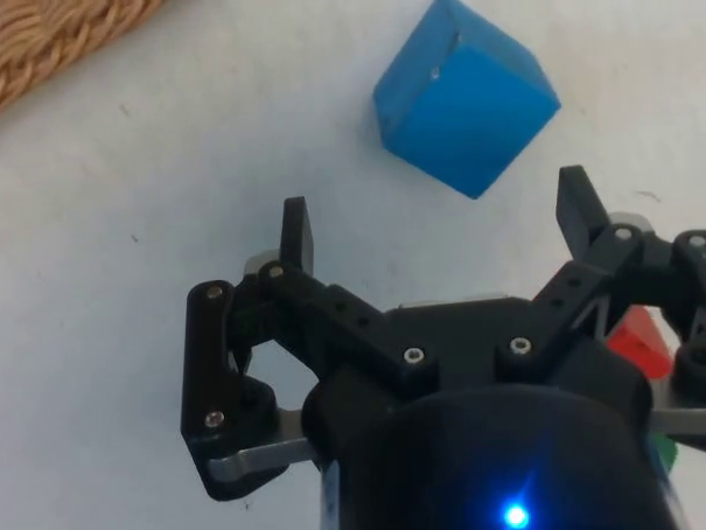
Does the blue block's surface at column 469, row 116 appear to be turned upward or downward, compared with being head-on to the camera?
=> Down.
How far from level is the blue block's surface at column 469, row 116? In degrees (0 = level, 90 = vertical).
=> 4 degrees.
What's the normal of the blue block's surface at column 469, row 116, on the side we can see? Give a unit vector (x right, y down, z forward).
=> x=0.00, y=0.66, z=-0.75
